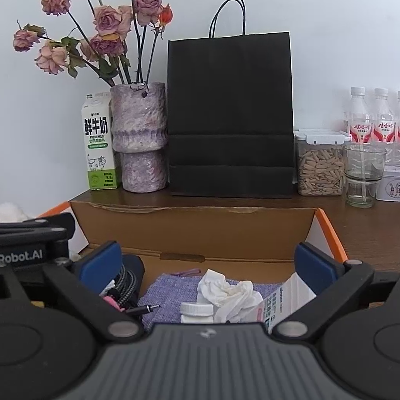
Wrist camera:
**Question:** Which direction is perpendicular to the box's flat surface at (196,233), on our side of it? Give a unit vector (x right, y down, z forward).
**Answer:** [-0.21, 0.33, -0.92]

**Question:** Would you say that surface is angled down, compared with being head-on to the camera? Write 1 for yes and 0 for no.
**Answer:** 1

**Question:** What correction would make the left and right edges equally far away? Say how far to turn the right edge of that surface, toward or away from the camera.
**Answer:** turn it 14 deg away from the camera

